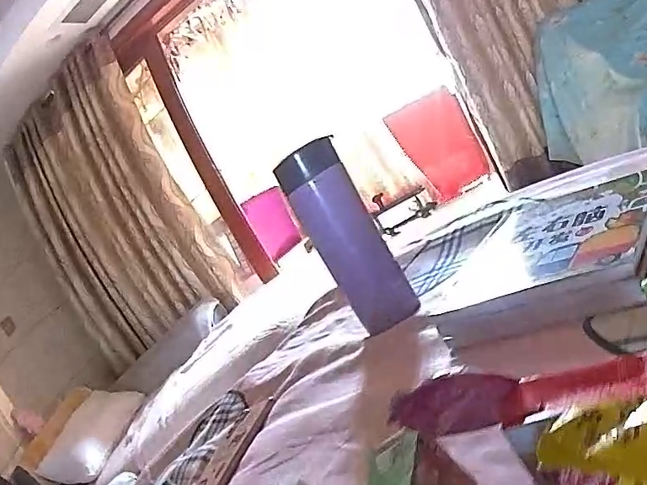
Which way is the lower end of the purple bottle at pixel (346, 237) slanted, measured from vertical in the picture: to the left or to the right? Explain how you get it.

Ends: lower (401, 323); upper (296, 150)
Result: right

